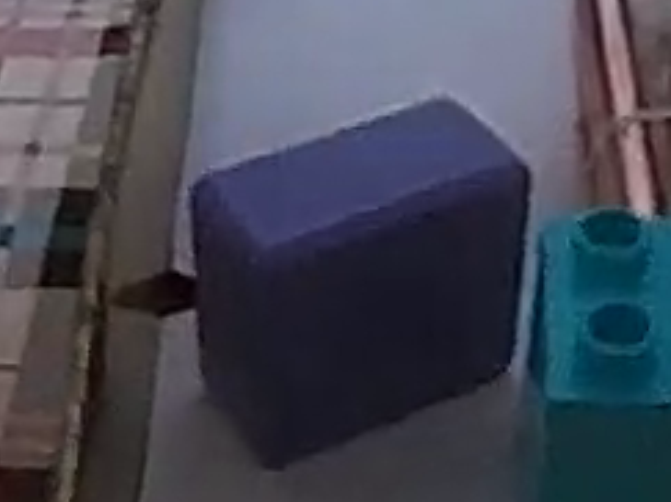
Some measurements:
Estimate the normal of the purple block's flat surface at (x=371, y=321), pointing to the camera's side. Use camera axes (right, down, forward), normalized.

[0.42, 0.59, -0.69]

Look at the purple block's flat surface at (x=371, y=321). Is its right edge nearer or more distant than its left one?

more distant

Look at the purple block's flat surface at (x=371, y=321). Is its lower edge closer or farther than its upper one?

farther

